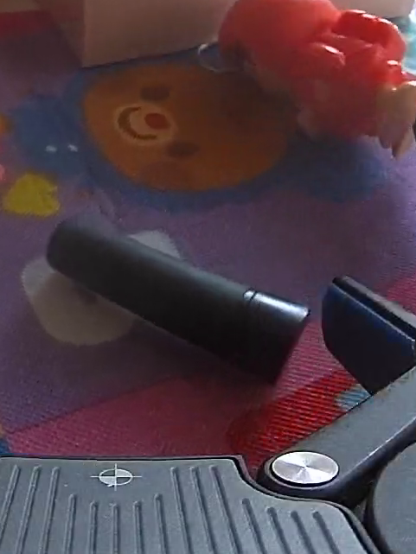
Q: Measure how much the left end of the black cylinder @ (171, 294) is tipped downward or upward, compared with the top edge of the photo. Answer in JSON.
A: {"direction": "up", "degrees": 26}
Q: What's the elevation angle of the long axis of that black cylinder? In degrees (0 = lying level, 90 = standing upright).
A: 3°.
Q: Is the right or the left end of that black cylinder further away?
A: Left.
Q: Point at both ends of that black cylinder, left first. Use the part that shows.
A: (51, 235) and (293, 350)
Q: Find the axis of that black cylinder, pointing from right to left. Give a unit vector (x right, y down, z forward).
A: (-0.88, -0.40, 0.27)
